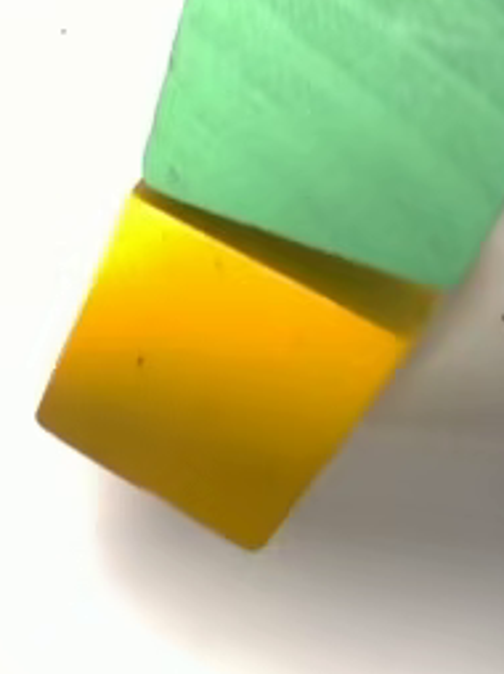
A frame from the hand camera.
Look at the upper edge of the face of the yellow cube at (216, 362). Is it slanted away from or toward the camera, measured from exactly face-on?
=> toward the camera
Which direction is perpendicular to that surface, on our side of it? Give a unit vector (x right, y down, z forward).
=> x=-0.28, y=0.43, z=-0.86
